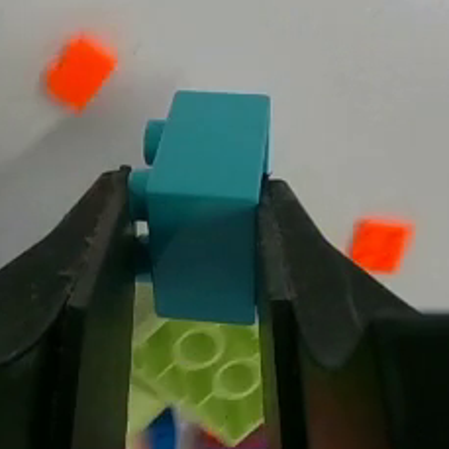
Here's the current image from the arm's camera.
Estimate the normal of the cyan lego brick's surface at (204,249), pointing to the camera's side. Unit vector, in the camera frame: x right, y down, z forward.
[-0.10, 0.66, -0.75]
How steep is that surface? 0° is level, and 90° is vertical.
21 degrees
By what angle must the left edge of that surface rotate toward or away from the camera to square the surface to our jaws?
turn it 6 degrees toward the camera
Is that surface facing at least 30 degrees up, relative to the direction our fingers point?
no
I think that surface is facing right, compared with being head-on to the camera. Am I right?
no
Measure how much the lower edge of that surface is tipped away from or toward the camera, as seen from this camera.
43 degrees away
